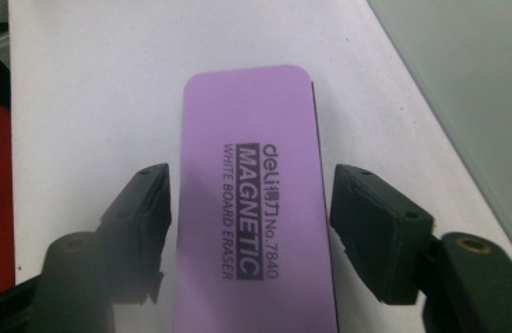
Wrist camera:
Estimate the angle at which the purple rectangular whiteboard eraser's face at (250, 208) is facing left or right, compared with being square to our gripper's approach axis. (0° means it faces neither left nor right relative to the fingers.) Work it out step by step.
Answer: Normal (right, down, forward): [-0.05, -0.30, -0.95]
Fingers: [-0.10, -0.31, 0.95]
Result: Left by 11 deg
